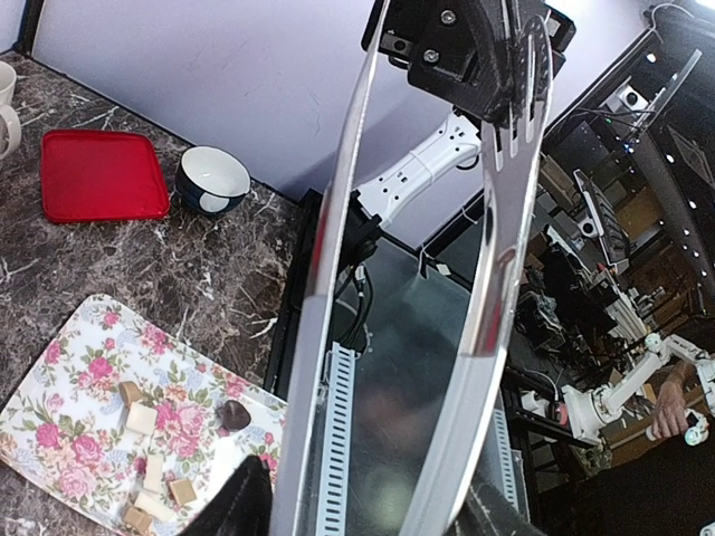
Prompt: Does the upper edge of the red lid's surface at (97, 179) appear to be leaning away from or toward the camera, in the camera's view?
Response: away from the camera

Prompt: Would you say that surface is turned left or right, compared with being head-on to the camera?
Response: right

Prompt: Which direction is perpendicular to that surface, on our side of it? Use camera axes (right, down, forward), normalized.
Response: (0.59, -0.58, -0.56)

